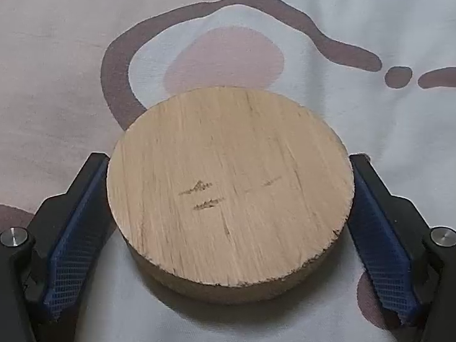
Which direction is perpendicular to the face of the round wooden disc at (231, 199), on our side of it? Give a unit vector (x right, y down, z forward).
(-0.03, -0.54, -0.84)

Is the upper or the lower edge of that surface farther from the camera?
upper

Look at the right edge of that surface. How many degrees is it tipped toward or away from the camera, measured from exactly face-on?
1° toward

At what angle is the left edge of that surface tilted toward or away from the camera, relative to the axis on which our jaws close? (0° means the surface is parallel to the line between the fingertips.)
2° away

